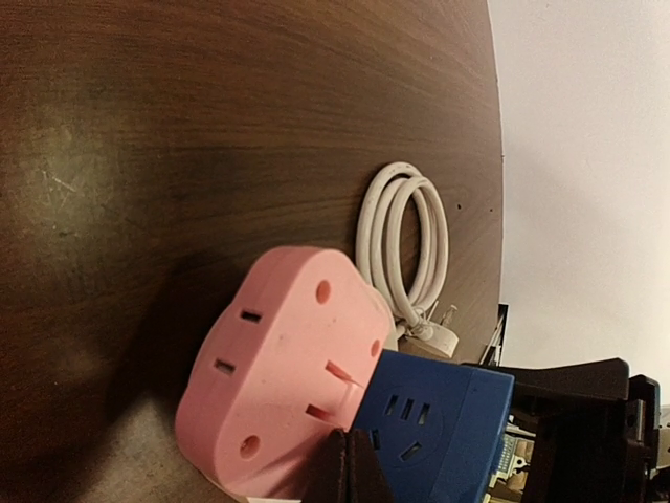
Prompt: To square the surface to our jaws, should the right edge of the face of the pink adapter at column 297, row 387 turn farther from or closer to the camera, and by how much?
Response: turn it 55° closer to the camera

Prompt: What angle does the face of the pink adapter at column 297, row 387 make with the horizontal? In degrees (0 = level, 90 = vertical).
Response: 2°

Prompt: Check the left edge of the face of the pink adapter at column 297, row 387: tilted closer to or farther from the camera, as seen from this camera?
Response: closer

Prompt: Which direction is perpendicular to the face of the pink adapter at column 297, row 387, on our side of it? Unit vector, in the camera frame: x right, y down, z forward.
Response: (0.80, 0.06, -0.60)

